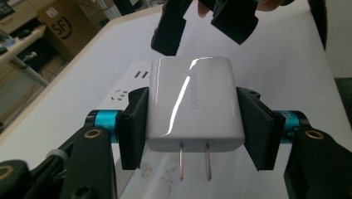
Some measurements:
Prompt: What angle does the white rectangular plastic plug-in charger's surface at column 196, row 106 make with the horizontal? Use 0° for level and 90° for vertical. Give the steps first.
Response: Normal (right, down, forward): [0.03, -0.47, -0.88]
Up: [-0.36, -0.65, -0.67]
Result: 27 deg

